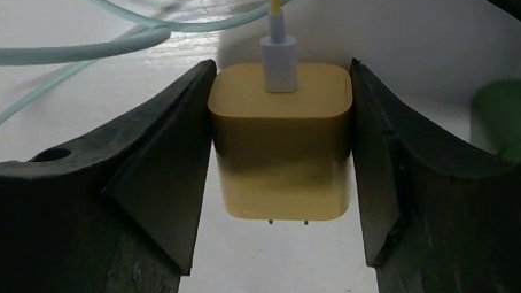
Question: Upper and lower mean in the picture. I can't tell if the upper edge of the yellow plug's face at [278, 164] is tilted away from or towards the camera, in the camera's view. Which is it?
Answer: Towards.

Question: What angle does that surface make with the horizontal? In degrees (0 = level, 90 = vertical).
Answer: 5°.

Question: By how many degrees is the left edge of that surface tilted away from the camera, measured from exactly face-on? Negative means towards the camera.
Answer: 8

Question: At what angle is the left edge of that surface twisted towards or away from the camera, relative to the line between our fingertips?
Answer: Away by 3°.

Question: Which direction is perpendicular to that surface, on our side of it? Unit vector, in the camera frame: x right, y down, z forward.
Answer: x=-0.13, y=0.66, z=-0.74

